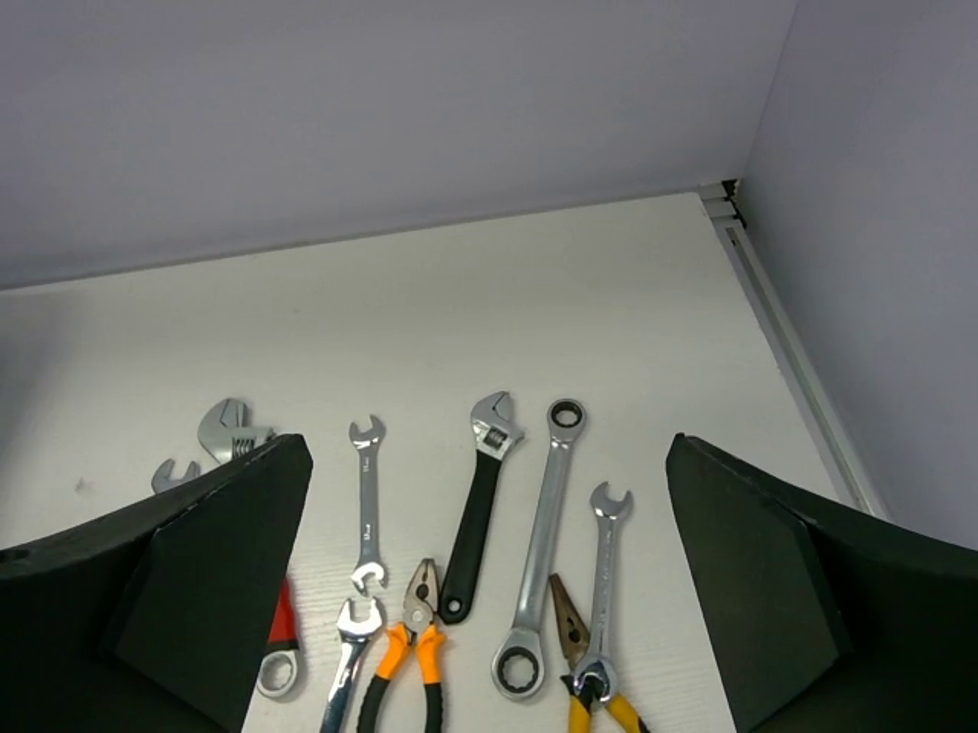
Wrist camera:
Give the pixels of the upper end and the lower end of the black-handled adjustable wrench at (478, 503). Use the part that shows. (504, 391) and (451, 625)
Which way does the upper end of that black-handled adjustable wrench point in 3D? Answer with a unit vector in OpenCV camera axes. [0.20, -0.83, 0.52]
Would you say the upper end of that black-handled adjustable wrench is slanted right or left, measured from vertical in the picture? right
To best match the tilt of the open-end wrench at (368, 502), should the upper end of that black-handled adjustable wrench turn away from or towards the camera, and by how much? turn it 4° away from the camera
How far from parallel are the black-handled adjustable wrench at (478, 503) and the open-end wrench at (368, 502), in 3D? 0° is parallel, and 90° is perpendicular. 19°
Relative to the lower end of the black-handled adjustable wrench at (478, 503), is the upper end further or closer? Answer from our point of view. further
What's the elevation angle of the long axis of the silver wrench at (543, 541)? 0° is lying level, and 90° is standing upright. 0°
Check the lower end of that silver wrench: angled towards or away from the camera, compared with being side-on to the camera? towards
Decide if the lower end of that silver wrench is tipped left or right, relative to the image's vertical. left
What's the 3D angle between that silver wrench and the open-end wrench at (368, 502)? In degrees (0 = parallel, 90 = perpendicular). 21°
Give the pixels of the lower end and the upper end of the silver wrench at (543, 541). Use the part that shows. (511, 698) and (570, 399)
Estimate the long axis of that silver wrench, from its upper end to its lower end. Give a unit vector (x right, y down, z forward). [-0.24, 0.81, -0.54]
